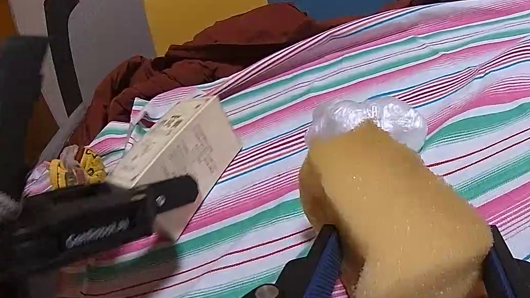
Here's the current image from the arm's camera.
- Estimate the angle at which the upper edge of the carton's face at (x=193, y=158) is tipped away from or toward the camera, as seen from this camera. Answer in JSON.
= {"direction": "toward", "degrees": 2}
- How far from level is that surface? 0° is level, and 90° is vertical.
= 90 degrees
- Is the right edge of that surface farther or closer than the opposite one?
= Farther
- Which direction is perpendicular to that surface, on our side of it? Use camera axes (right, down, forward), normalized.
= (0.79, 0.01, -0.62)
